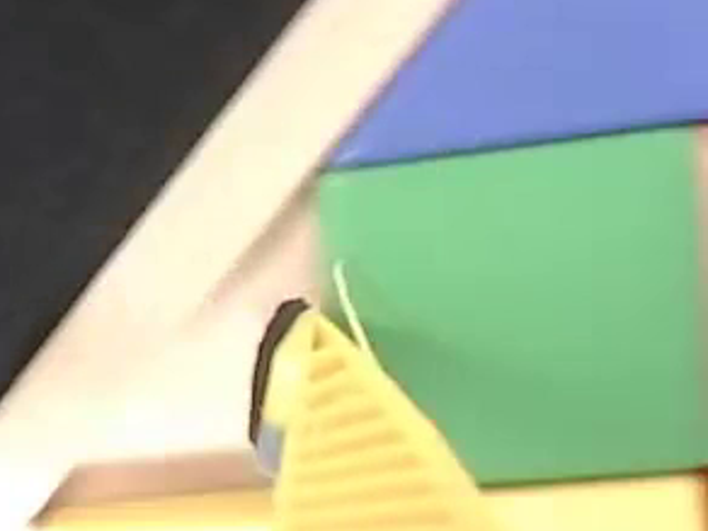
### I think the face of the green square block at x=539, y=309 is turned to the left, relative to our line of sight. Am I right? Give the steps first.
Normal (right, down, forward): x=0.13, y=0.19, z=-0.97
Result: no

